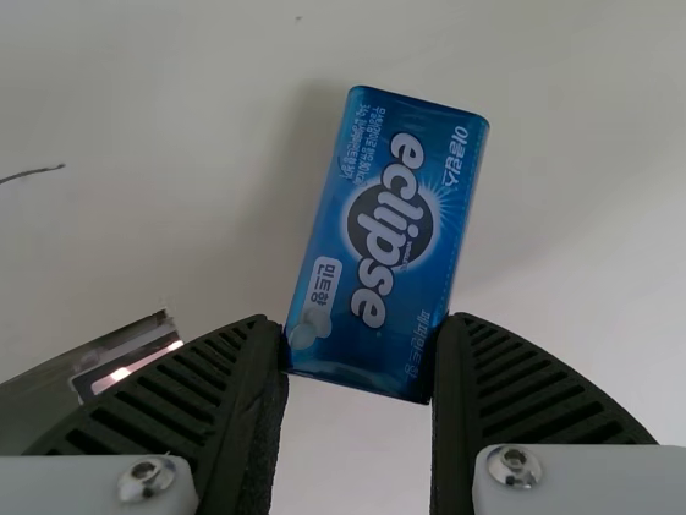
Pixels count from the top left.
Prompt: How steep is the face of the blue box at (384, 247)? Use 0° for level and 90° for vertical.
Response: 8 deg

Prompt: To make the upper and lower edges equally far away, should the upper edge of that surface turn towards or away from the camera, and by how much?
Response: turn it towards the camera by 8 deg

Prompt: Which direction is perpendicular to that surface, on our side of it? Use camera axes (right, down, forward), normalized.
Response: x=-0.06, y=-0.12, z=-0.99

